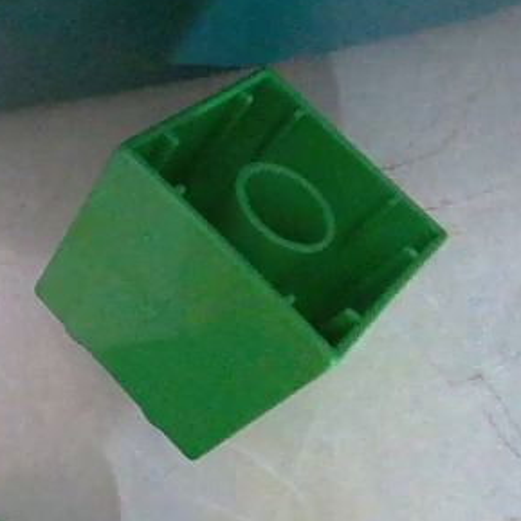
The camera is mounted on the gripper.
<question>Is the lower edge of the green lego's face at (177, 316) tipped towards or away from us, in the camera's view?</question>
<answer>Away</answer>
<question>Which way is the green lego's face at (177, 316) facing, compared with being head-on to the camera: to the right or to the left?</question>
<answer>Left</answer>
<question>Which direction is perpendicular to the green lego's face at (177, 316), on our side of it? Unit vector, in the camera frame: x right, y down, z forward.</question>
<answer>(-0.47, 0.33, -0.82)</answer>
